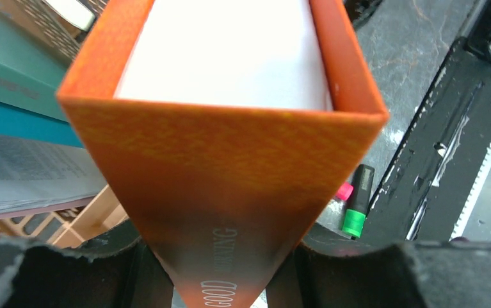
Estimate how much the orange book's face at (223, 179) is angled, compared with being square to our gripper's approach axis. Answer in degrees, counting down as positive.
1
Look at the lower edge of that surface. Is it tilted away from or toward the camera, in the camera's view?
Away
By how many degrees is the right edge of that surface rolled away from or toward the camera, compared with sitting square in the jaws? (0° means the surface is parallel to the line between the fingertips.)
Toward by 4°
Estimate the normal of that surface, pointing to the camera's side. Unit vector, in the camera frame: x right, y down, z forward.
x=-0.01, y=0.78, z=-0.62
